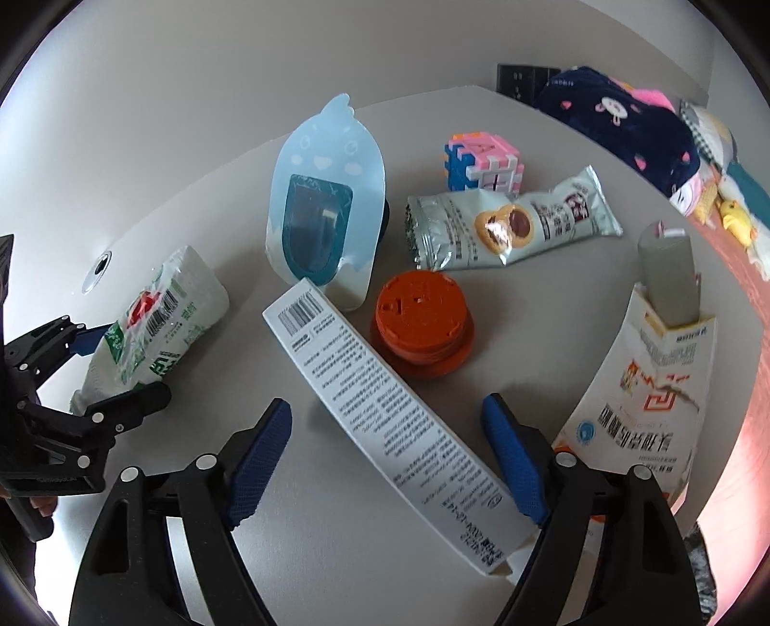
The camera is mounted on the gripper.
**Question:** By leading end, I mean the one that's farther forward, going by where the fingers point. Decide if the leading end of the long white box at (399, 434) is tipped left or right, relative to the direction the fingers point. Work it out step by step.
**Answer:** Ends: upper (284, 293); lower (524, 561)
Axis, lower to upper (right, down, forward): (-0.63, -0.62, 0.46)
Fingers: (0.00, -0.22, 0.98)
Result: left

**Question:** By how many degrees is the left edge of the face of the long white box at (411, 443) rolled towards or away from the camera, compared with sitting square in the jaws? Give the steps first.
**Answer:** Normal (right, down, forward): (-0.14, -0.49, -0.86)
Line between the fingertips: (1.00, 0.00, 0.00)
Result: 8° away from the camera

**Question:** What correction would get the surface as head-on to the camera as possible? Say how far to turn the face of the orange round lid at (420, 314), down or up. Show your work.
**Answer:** Normal (right, down, forward): (-0.11, -0.48, -0.87)
Result: turn it 28° down

